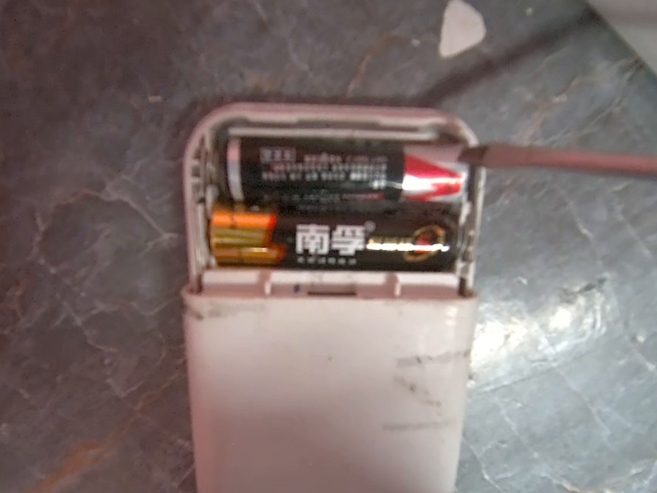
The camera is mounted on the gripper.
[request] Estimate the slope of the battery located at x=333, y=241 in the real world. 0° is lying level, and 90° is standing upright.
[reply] 1°
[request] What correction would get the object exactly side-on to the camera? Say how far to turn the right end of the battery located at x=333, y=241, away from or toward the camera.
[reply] Turn it toward the camera by 3°
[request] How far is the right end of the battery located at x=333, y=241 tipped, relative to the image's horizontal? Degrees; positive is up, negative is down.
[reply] 0
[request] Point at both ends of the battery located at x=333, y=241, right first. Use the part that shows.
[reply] x=459, y=242 and x=209, y=240
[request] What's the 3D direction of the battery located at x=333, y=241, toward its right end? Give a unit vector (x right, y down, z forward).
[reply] x=1.00, y=0.01, z=0.03
